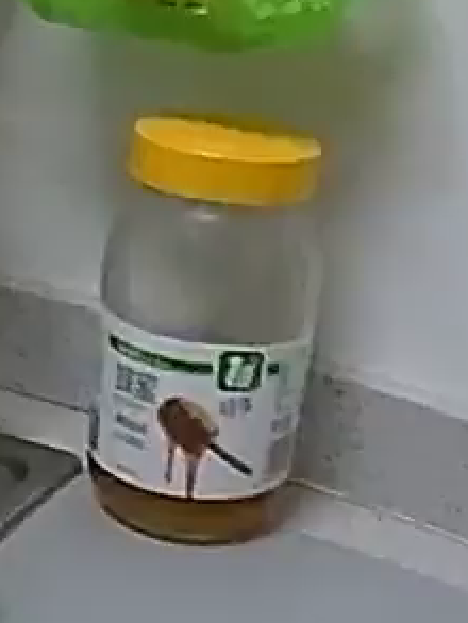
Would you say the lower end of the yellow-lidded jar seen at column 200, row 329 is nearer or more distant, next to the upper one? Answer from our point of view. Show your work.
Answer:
Ends: lower column 179, row 540; upper column 221, row 119
Axis, upper to lower (right, down, forward): [-0.11, 0.96, 0.24]
Result: More distant.
